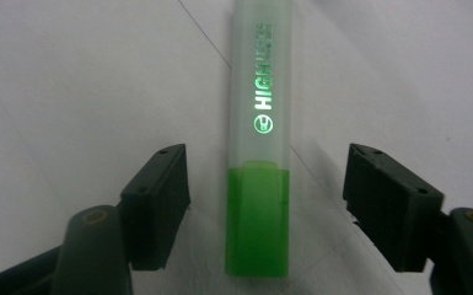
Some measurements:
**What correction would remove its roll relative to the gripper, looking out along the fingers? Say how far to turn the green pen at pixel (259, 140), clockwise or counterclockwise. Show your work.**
Ends: upper (260, 0); lower (257, 276)
Axis, lower to upper (right, down, forward): x=0.03, y=-0.99, z=0.16
Fingers: x=0.02, y=-0.31, z=0.95
Result: turn it counterclockwise by 1 degree

